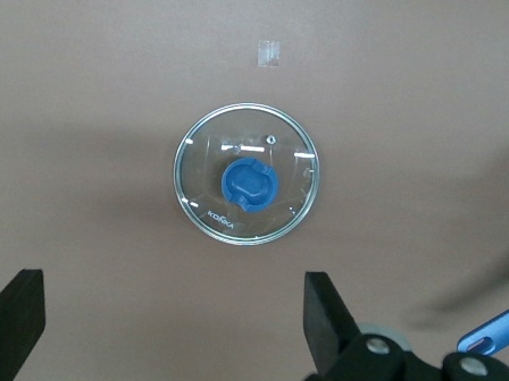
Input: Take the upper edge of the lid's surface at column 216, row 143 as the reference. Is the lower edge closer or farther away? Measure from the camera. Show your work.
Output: Normal (right, down, forward): x=0.10, y=0.27, z=-0.96
Result: farther away
